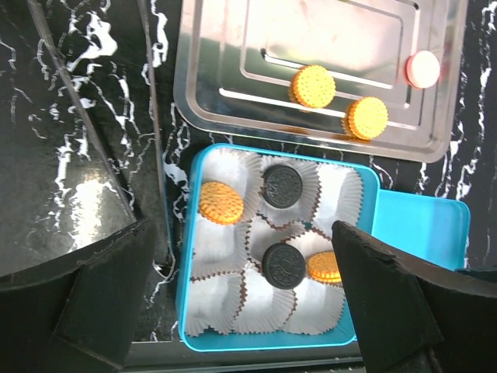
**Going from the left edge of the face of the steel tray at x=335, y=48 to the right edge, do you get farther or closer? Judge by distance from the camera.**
Farther

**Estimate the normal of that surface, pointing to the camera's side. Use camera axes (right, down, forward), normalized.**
(0.28, 0.05, -0.96)

